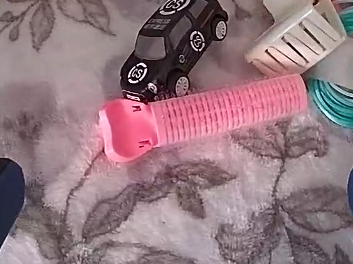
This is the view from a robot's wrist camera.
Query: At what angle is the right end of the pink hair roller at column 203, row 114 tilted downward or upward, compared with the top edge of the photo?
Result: upward by 13°
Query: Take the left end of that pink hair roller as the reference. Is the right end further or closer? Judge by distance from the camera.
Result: further
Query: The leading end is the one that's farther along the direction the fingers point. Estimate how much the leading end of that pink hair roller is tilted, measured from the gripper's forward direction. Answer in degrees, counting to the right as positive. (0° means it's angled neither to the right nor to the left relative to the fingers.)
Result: 72
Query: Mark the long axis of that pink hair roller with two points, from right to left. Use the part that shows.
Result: column 305, row 88 and column 99, row 137
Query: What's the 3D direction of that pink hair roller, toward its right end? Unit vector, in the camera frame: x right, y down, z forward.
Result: (0.95, -0.23, 0.23)
